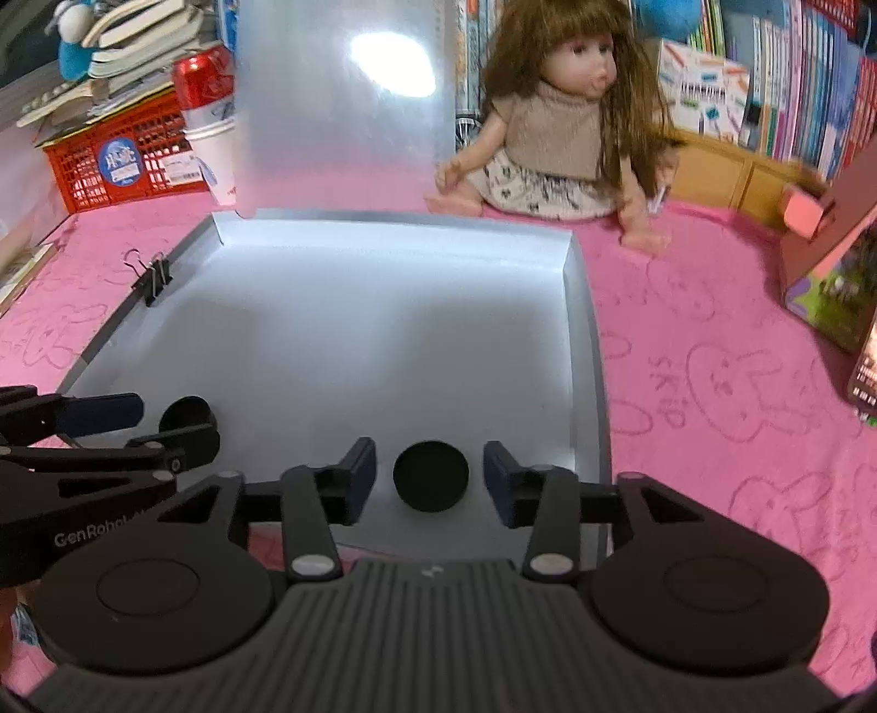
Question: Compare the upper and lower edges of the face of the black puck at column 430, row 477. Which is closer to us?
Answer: lower

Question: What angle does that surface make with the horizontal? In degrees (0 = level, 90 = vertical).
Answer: 11 deg

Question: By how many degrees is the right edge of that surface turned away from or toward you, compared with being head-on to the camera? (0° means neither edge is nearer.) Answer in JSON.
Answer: {"direction": "toward", "degrees": 6}

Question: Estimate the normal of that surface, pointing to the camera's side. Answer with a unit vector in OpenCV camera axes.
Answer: (-0.08, -0.52, -0.85)

